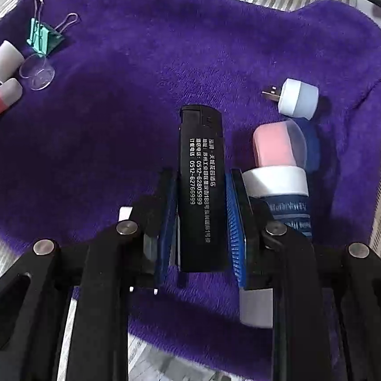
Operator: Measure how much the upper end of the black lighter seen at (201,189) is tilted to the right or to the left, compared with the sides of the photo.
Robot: left by 2 degrees
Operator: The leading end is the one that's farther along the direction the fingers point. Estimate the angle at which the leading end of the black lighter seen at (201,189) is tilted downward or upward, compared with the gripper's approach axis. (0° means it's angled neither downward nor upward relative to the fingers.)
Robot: up by 47 degrees
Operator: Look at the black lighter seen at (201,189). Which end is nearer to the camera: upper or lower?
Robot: lower
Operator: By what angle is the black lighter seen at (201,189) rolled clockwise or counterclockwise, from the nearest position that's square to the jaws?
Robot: CCW by 3 degrees
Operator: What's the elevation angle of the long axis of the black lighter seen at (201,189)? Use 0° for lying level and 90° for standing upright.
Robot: 3 degrees
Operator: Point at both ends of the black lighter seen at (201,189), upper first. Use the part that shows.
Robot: (199,104) and (204,273)
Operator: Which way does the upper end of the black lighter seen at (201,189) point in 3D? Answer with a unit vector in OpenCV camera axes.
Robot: (-0.02, -0.98, 0.18)
